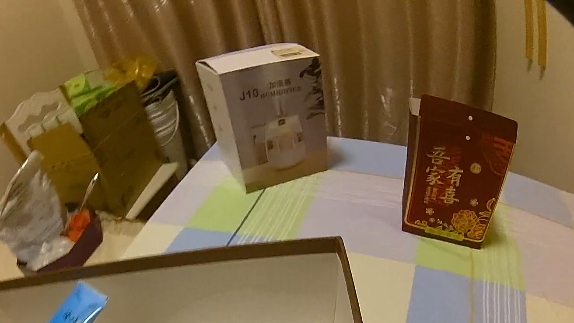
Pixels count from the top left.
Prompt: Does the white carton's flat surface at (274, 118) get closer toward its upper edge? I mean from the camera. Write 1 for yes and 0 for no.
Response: 1

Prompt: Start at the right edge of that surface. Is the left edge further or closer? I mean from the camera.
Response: Closer.

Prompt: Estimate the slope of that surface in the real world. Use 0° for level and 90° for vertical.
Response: 89°.

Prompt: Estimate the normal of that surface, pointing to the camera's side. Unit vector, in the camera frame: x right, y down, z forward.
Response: x=0.40, y=0.42, z=-0.81

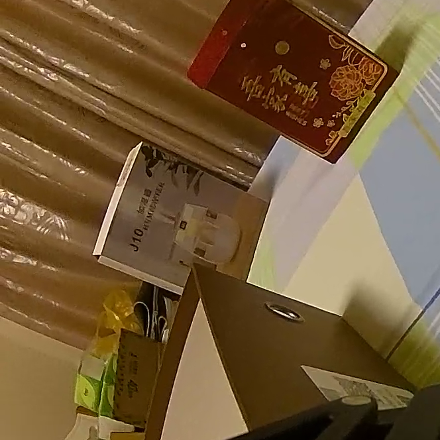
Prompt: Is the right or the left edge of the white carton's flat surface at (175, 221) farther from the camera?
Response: The right edge.

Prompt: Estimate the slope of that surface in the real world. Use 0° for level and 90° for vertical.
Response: 89°.

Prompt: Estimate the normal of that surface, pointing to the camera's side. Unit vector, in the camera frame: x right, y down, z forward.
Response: x=0.27, y=-0.12, z=-0.96

